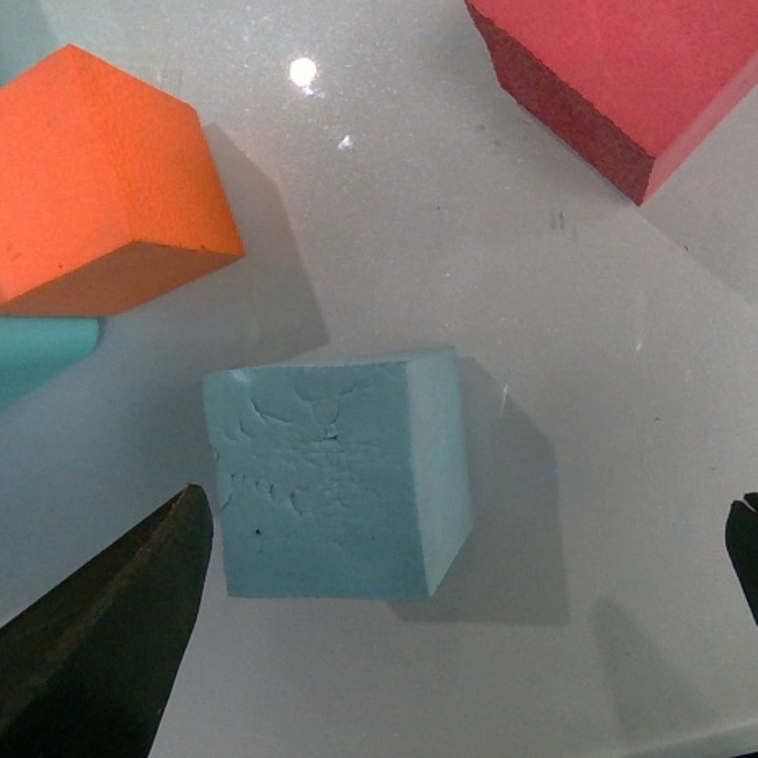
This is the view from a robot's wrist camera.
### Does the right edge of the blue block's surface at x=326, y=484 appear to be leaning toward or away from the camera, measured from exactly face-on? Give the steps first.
Normal (right, down, forward): (-0.32, 0.06, -0.95)
Result: toward the camera

